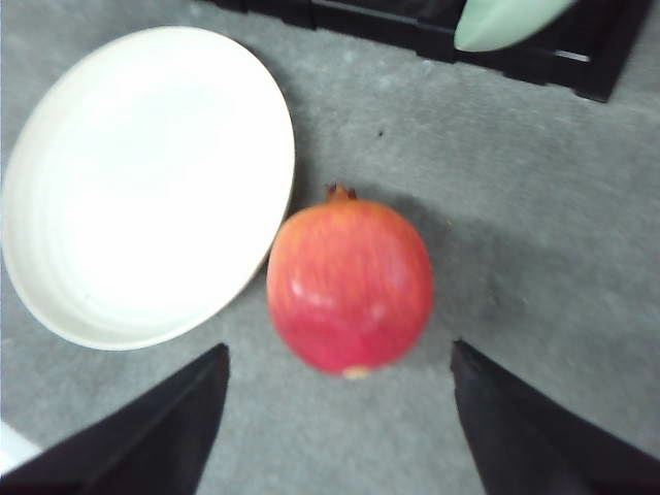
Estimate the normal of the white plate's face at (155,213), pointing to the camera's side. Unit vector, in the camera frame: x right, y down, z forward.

x=-0.28, y=-0.23, z=-0.93

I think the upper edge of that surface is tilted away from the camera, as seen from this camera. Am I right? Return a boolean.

true

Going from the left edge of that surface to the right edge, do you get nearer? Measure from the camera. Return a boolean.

true

